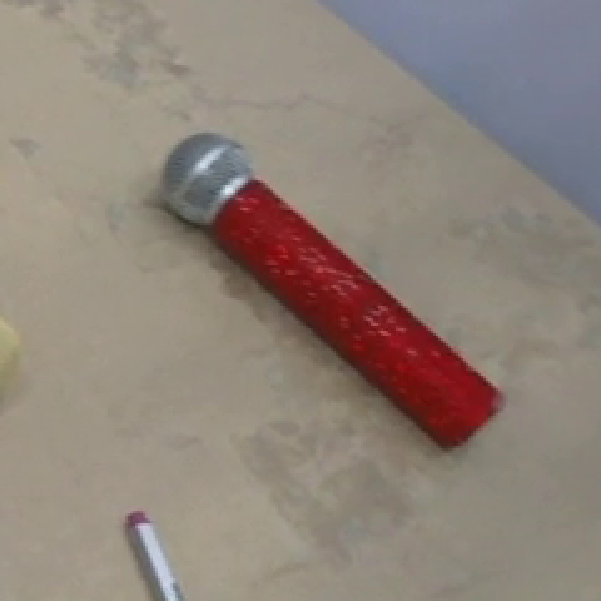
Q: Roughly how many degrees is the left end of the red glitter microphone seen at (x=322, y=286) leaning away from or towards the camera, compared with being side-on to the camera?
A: 7 degrees away from the camera
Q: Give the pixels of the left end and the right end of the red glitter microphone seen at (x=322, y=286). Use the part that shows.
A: (x=174, y=150) and (x=476, y=429)
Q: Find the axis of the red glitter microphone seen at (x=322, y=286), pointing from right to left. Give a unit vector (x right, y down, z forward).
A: (-0.71, -0.69, 0.12)
